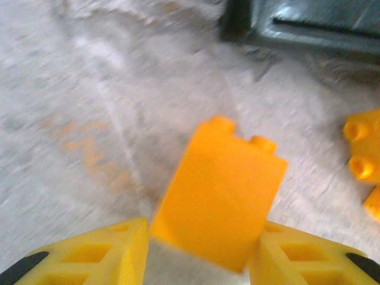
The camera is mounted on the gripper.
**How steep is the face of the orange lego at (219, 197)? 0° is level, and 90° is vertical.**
6°

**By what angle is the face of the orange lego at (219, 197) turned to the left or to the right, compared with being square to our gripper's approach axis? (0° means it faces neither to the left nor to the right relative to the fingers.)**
right by 2°

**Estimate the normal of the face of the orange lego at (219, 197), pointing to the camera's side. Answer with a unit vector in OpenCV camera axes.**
[0.00, -0.05, -1.00]

